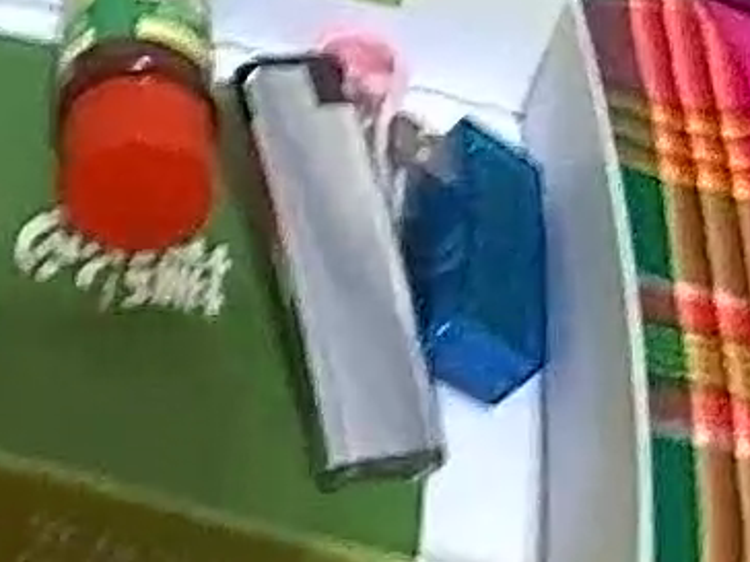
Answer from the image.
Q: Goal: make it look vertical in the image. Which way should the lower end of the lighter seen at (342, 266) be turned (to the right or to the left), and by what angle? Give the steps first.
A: Ends: lower (386, 485); upper (284, 50)
Result: Turn it to the left by 13 deg
